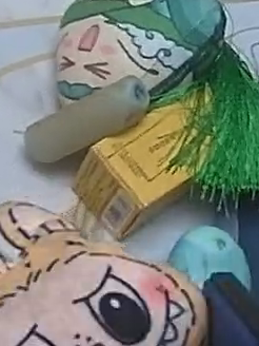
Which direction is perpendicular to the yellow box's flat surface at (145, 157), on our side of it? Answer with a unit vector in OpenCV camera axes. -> [0.28, -0.46, -0.84]
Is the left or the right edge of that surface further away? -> Right
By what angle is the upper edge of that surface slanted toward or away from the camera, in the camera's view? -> 30° away
